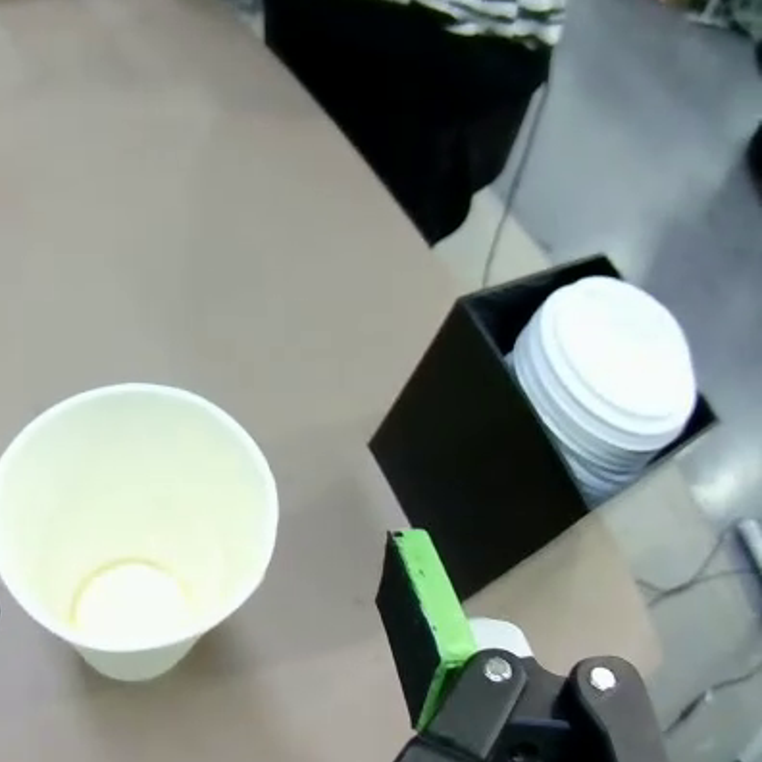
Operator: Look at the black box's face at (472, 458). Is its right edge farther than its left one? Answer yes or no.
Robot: no
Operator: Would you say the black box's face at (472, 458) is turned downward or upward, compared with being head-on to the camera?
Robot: downward
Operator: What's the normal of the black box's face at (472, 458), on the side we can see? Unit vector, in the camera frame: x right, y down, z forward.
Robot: x=-0.82, y=0.30, z=-0.49
